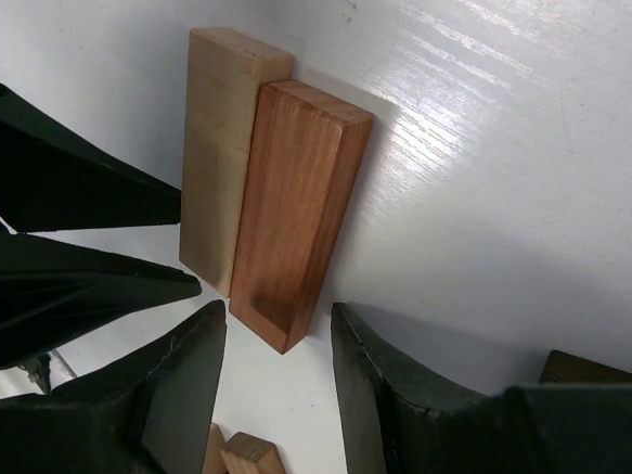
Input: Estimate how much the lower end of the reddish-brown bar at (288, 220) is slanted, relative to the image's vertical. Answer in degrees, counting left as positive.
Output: 13
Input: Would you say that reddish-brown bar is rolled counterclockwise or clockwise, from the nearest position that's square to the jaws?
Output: Clockwise
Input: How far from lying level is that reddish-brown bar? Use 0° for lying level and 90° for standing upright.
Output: 1°
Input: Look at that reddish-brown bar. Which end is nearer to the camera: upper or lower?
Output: The upper end
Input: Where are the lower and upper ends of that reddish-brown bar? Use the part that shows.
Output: (260, 348) and (318, 86)
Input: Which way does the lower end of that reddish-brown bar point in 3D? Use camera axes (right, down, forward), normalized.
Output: [-0.22, 0.81, 0.54]
